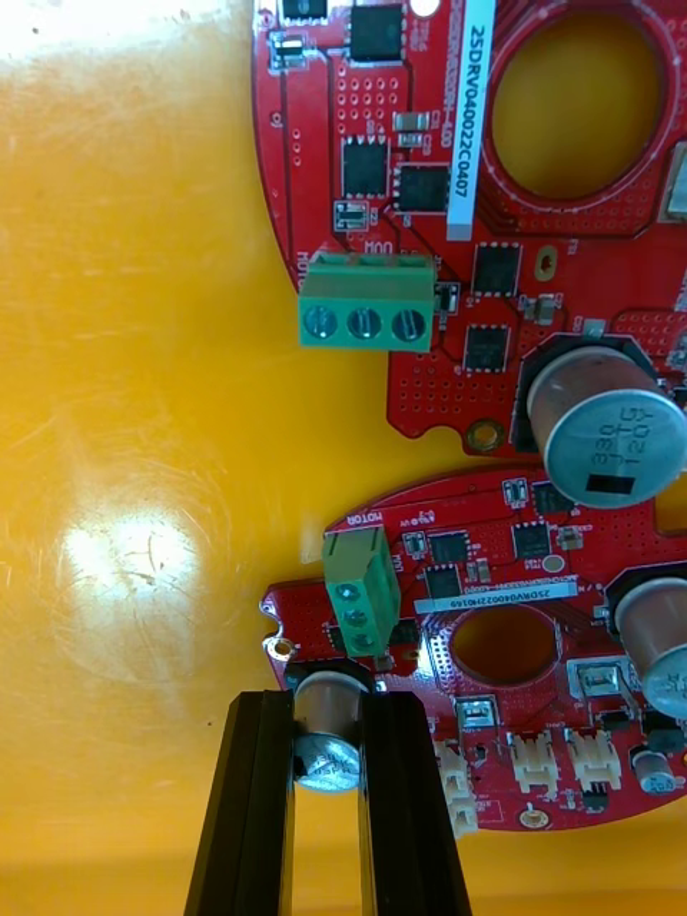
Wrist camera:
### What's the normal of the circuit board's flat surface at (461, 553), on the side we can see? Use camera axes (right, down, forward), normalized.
(-0.09, 0.43, -0.90)

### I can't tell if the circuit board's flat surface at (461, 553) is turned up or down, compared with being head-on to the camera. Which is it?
Down

